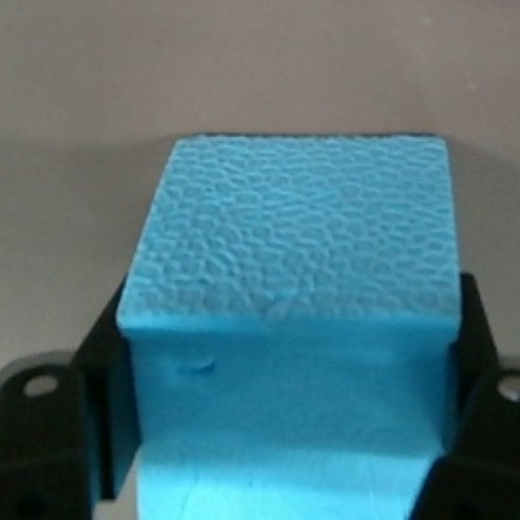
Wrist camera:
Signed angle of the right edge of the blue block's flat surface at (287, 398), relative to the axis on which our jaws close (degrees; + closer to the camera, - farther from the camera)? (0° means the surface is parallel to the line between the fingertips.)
1
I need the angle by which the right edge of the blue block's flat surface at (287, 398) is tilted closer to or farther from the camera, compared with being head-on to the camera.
closer by 6°
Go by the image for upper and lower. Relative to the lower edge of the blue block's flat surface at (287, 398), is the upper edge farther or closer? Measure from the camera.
closer
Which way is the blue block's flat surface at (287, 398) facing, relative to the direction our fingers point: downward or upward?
down
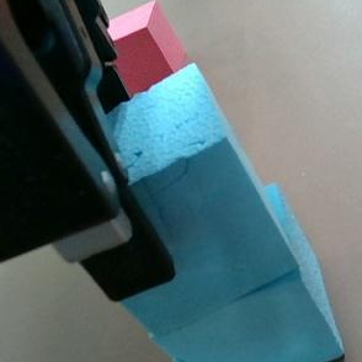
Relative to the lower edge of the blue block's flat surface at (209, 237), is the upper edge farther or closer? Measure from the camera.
closer
